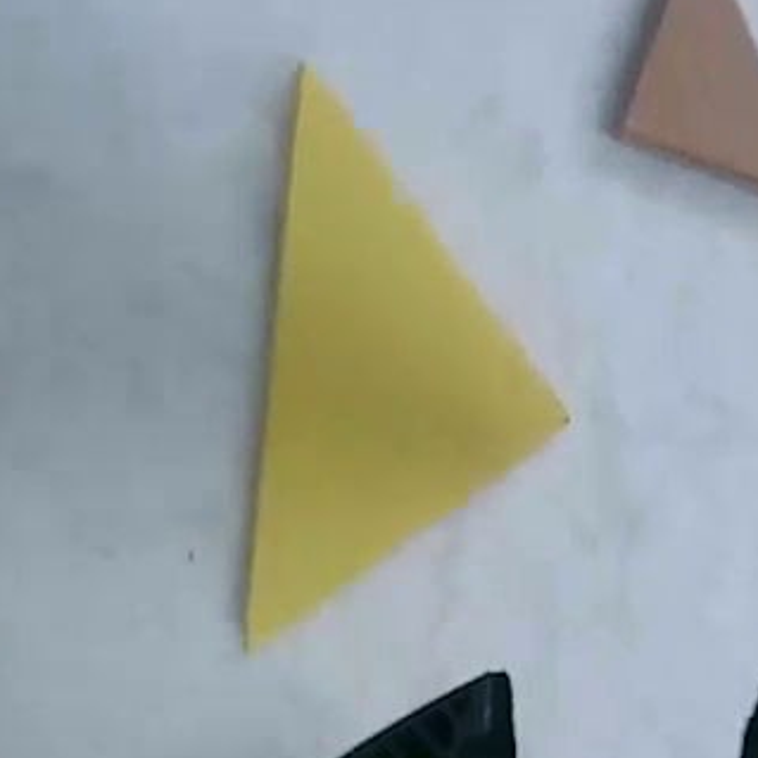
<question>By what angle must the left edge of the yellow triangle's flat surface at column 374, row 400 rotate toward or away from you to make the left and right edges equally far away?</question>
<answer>turn it 10 degrees toward me</answer>
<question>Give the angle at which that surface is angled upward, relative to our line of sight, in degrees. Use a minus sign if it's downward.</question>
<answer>-6</answer>
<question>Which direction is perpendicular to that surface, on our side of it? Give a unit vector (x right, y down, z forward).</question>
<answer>[-0.17, 0.08, -0.98]</answer>
